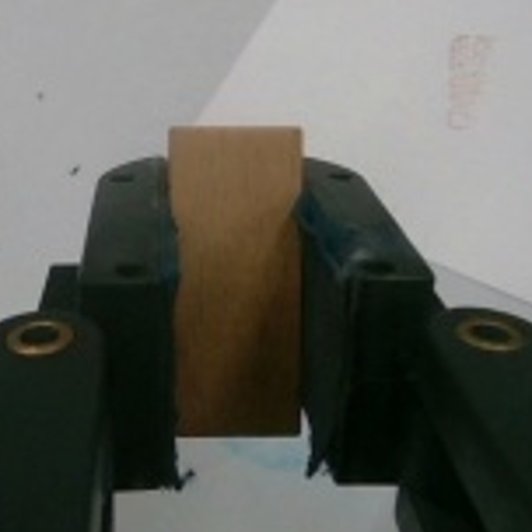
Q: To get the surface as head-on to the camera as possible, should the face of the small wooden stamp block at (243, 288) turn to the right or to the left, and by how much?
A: turn it 6 degrees left
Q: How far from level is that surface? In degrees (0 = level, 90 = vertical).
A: 38 degrees
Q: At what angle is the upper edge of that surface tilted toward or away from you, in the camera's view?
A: 12 degrees toward
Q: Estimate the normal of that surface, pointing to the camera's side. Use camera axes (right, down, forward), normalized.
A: [0.13, 0.18, -0.97]
